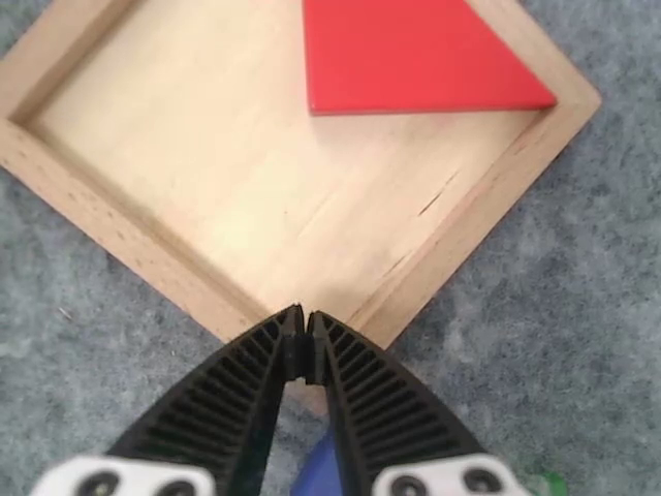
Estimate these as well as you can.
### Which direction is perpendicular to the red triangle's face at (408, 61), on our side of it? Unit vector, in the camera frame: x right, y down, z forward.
[0.09, 0.10, -0.99]

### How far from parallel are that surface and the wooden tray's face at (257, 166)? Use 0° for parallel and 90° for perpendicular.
1°

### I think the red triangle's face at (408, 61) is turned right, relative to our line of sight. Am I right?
yes

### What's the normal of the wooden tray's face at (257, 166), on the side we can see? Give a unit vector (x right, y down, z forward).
[0.10, 0.11, -0.99]

